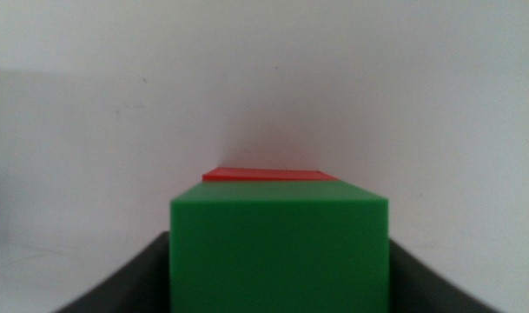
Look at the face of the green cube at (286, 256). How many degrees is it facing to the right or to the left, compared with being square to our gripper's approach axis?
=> 2 degrees right.
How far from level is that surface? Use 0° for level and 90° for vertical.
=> 5 degrees.
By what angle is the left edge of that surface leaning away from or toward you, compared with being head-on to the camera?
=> 7 degrees toward.
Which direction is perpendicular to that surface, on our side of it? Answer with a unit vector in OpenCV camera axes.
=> (0.07, -0.02, -1.00)
